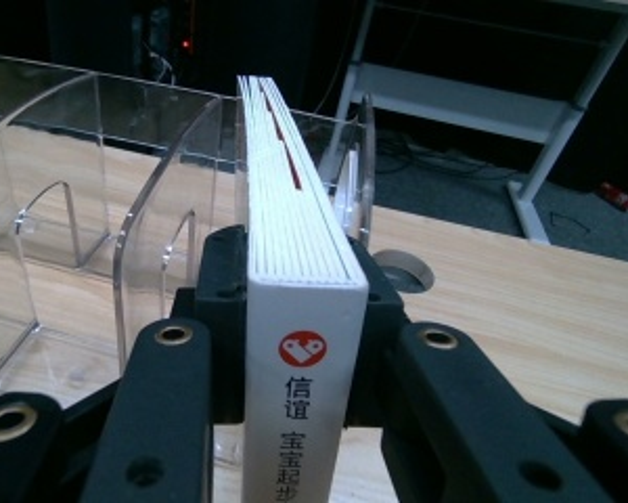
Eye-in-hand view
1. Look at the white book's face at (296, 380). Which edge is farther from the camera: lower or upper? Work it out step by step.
Normal (right, down, forward): (0.17, 0.44, -0.88)
Result: Lower.
